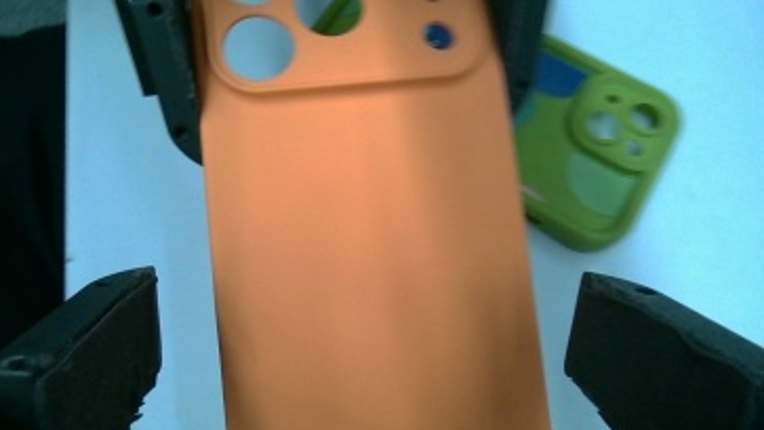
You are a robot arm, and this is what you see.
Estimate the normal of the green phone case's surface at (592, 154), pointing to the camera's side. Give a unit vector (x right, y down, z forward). x=0.14, y=-0.28, z=-0.95
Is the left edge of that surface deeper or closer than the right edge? closer
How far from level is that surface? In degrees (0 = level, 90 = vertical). 4°
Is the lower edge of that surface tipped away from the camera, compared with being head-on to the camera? no
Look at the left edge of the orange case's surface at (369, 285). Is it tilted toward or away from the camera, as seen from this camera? toward
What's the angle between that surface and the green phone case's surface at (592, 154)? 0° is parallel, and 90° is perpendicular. 7°
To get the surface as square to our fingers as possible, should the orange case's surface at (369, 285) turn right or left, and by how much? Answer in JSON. {"turn": "left", "degrees": 7}
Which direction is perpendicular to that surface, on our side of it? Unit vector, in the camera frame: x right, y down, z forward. x=0.24, y=-0.23, z=-0.94
